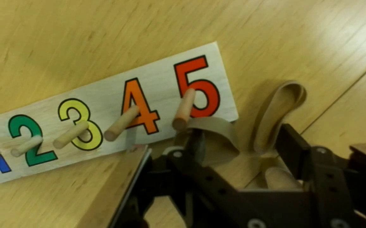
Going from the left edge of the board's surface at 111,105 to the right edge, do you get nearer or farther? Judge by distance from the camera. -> nearer
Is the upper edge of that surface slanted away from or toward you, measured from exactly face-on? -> toward
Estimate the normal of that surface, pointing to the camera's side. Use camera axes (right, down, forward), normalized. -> [-0.17, 0.28, -0.95]
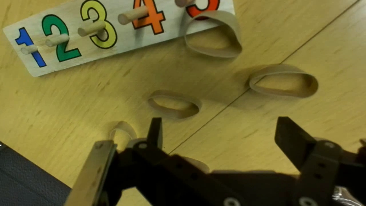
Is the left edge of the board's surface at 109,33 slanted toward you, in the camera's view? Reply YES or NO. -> NO
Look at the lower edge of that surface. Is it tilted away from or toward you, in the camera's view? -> away
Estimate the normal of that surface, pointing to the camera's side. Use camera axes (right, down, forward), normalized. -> [-0.21, 0.45, -0.87]
